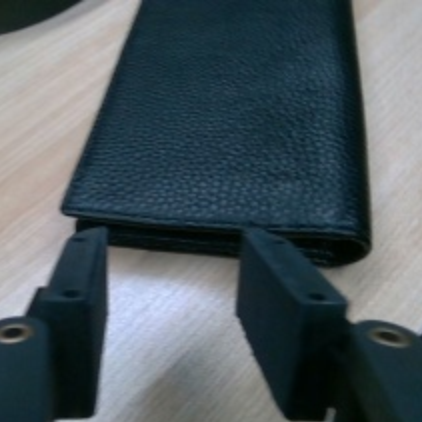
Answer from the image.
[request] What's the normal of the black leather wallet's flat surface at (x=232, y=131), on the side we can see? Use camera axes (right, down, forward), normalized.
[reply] x=-0.04, y=-0.61, z=-0.79
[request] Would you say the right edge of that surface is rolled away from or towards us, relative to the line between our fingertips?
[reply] towards
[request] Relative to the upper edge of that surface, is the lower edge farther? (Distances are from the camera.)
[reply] no
